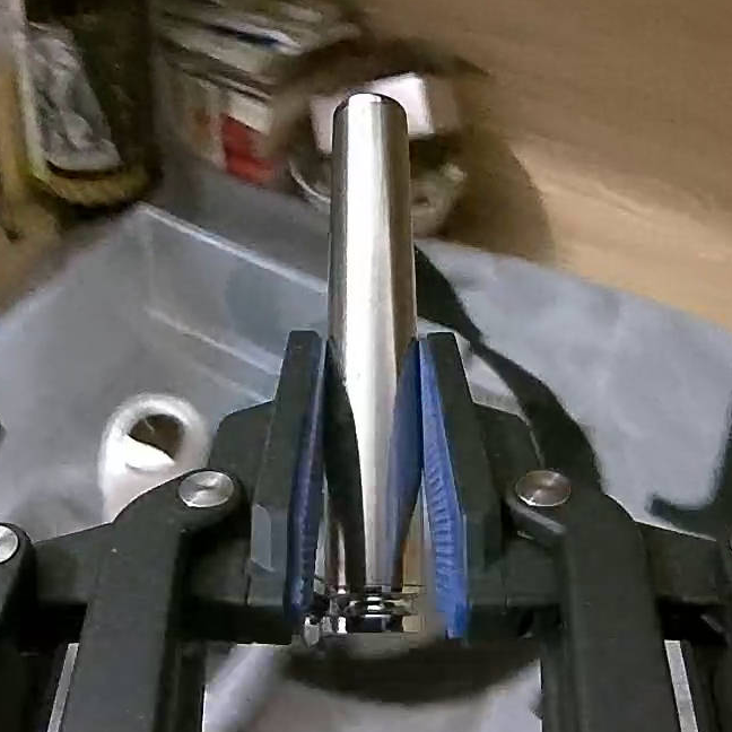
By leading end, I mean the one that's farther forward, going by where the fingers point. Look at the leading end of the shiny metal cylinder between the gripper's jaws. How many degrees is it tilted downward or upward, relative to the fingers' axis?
37° up.

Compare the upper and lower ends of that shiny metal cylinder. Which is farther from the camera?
Upper.

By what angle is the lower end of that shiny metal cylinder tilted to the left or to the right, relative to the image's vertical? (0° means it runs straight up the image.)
1° left.

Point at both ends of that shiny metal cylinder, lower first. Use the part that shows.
(368, 629) and (376, 94)

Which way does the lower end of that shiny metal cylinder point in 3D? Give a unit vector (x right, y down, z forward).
(-0.02, 0.92, -0.39)

